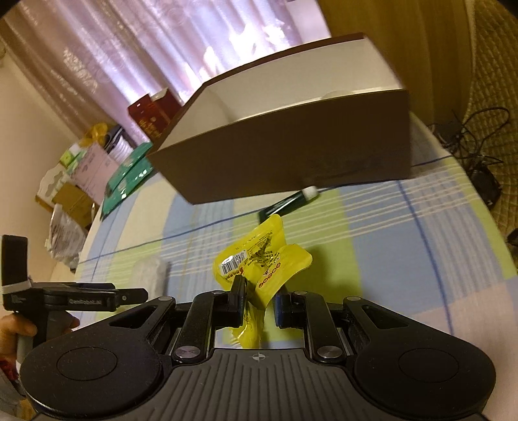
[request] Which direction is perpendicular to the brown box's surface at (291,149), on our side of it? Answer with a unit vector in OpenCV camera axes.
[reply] (-0.21, 0.81, -0.54)
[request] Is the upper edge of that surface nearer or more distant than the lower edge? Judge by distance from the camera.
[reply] Nearer.
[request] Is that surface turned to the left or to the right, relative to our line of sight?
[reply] To the left.
